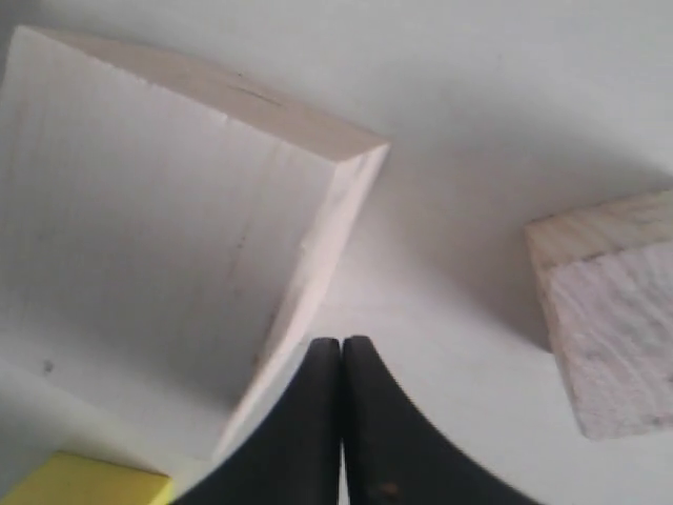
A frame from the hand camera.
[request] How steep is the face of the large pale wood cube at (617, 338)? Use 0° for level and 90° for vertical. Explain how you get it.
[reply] Normal (right, down, forward): (-0.28, 0.25, -0.93)
Up: (-0.24, 0.26, -0.94)
Result: 3°
